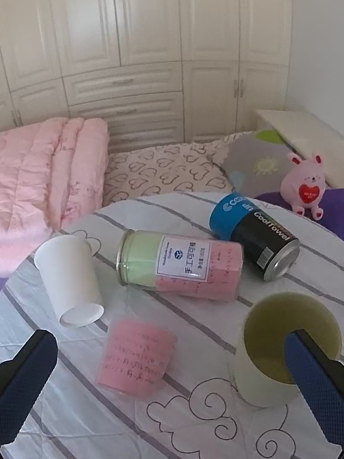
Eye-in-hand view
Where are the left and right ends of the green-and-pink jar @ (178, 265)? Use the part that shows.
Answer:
(115, 254) and (241, 276)
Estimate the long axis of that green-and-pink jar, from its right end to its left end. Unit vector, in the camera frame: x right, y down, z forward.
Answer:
x=-0.97, y=-0.14, z=0.19
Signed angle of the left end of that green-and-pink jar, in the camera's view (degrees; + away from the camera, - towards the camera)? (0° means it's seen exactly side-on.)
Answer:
9
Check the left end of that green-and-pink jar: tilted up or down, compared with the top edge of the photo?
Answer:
Up.
